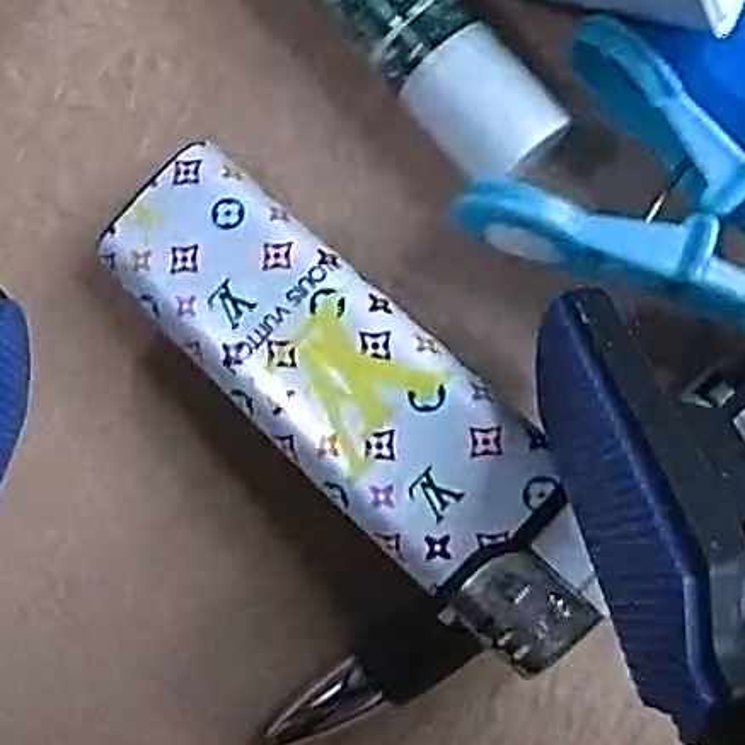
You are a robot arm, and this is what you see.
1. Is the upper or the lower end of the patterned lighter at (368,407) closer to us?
Lower.
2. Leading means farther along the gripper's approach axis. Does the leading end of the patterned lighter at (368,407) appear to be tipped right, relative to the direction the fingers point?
No.
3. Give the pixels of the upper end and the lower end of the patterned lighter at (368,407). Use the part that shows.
(148,178) and (595,625)
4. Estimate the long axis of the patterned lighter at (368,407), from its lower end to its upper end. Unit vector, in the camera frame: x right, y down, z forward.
x=-0.69, y=-0.70, z=0.17
